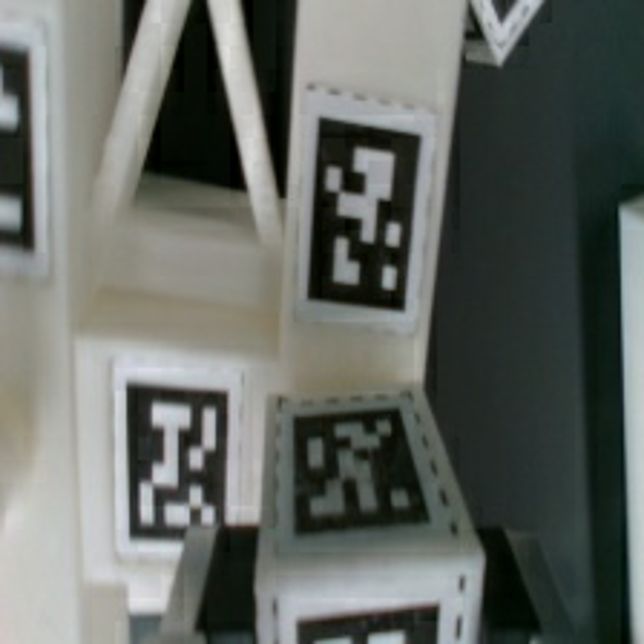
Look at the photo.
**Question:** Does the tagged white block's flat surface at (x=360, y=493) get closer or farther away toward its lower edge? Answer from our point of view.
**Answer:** closer

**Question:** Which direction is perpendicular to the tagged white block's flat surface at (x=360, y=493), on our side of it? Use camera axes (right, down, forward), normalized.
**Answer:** (-0.01, -0.92, -0.39)

